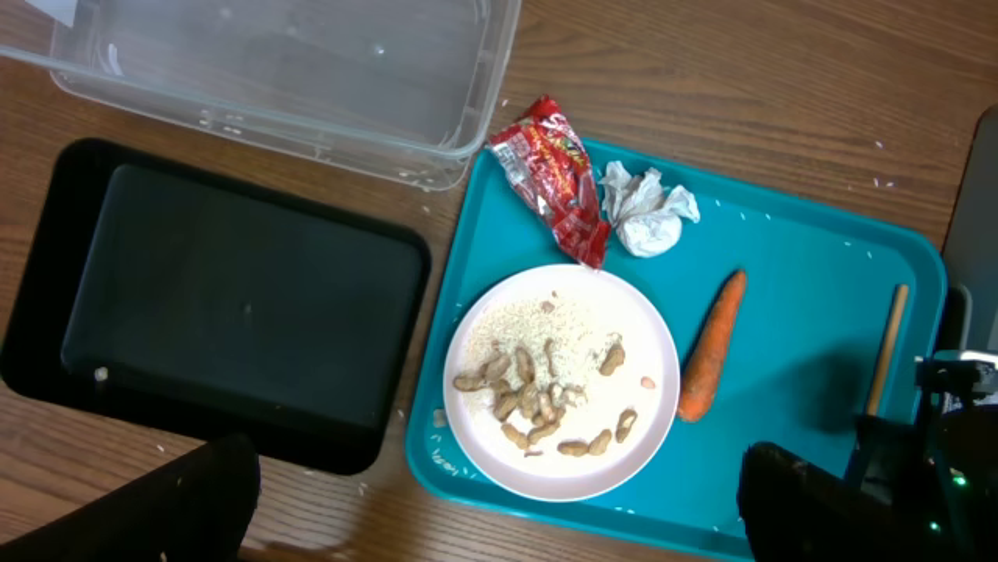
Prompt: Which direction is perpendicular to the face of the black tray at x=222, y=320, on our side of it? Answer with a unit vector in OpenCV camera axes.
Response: [0.07, 0.01, -1.00]

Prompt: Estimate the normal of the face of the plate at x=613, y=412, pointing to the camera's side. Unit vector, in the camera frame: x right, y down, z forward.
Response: [0.06, 0.03, -1.00]

